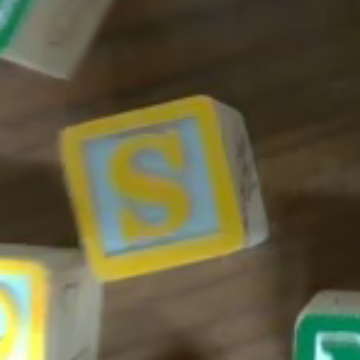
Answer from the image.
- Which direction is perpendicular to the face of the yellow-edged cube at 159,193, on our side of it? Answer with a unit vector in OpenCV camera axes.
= (-0.27, -0.01, -0.96)
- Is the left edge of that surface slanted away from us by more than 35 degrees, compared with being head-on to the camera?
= no
